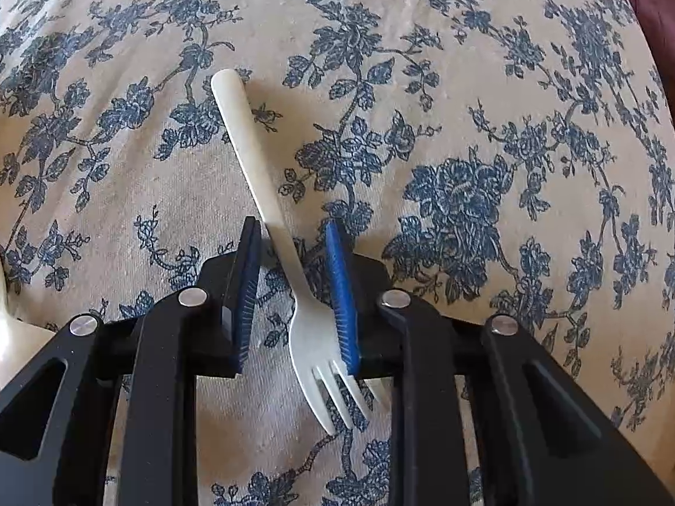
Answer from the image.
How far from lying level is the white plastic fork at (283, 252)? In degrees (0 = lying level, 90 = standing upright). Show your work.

Ends: lower (348, 429); upper (225, 69)
Axis, upper to lower (right, down, forward): (0.35, 0.93, -0.11)
Up: (0.13, -0.17, -0.98)
Result: 1°

